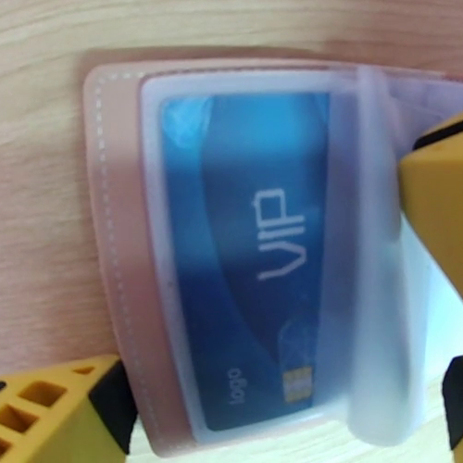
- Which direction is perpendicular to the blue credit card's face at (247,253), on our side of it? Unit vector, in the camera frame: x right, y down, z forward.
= (0.17, 0.20, -0.97)
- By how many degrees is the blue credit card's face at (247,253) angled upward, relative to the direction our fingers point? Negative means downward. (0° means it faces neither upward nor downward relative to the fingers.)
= 22
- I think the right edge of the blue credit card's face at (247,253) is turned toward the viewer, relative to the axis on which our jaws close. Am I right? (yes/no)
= No
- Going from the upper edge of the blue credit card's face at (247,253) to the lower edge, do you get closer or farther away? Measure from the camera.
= Farther away
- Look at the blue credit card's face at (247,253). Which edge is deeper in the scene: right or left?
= Right
